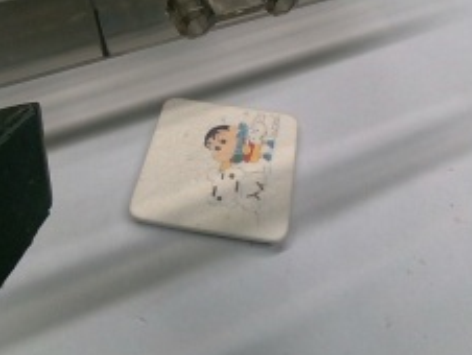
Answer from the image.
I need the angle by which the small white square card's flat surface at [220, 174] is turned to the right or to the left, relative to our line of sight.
2° left
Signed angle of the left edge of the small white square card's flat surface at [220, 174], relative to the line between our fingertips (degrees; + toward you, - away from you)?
0
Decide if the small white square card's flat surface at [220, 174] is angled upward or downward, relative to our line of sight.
up
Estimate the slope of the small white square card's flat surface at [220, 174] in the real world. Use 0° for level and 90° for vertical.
1°
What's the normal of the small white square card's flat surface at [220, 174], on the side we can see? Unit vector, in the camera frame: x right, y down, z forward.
(0.00, -0.50, -0.87)
